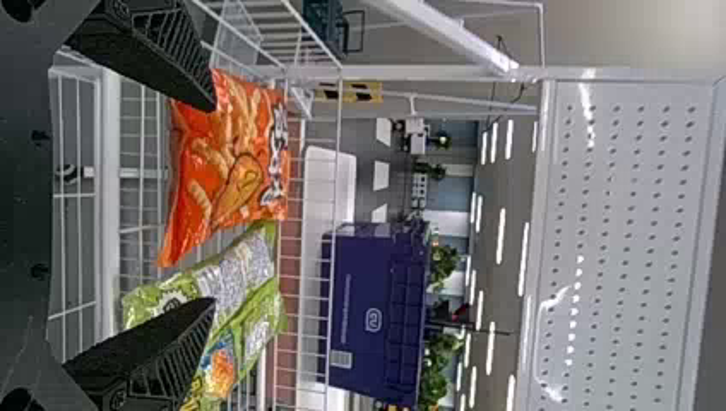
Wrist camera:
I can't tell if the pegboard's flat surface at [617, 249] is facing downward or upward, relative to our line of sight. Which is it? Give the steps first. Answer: Normal (right, down, forward): x=-0.17, y=0.08, z=-0.98
Result: downward
